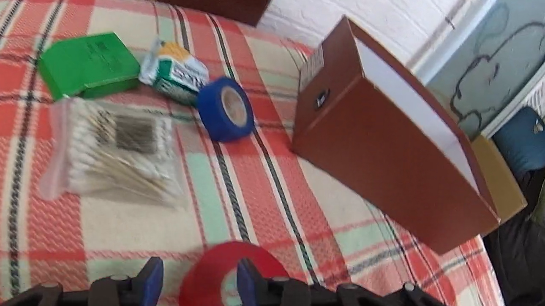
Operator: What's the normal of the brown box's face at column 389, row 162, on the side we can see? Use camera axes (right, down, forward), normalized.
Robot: [-0.18, 0.67, -0.72]
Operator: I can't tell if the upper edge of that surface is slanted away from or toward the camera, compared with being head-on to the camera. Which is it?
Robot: Toward the camera.
